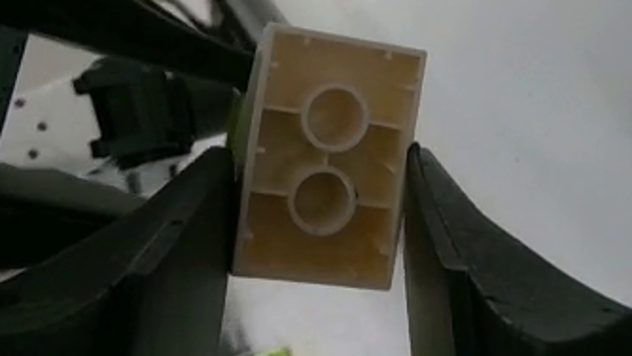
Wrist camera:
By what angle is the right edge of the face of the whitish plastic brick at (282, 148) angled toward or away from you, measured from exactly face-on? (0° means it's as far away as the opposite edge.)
3° away
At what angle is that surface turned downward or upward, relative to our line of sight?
1° down
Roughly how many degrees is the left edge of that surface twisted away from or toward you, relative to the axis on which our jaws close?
9° toward
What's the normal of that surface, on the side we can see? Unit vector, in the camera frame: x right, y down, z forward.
x=0.10, y=0.06, z=-0.99
